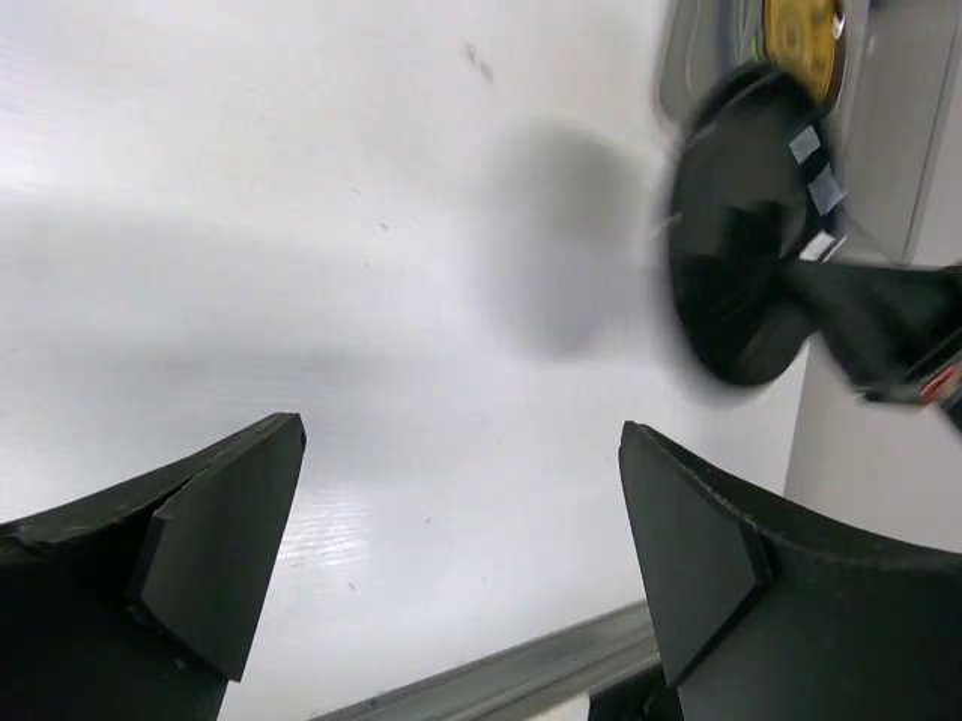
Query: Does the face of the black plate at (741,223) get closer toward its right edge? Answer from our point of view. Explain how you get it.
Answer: Normal (right, down, forward): [0.45, 0.18, -0.87]
Result: No.
